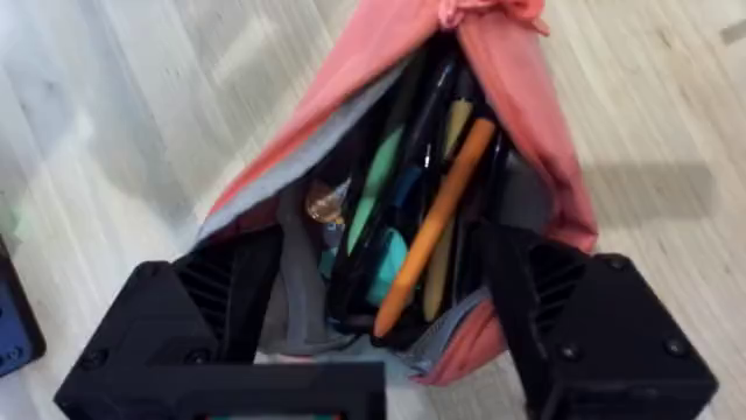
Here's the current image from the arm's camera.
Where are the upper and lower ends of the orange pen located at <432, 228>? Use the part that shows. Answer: <487, 119> and <377, 336>
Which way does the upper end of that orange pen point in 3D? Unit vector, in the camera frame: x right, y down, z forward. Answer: x=0.45, y=-0.89, z=0.00
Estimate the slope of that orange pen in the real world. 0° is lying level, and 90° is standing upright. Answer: 8 degrees.
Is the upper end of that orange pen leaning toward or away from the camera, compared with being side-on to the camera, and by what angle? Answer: 1 degree away from the camera.
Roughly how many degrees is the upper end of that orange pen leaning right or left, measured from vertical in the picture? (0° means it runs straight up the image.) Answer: 27 degrees right.
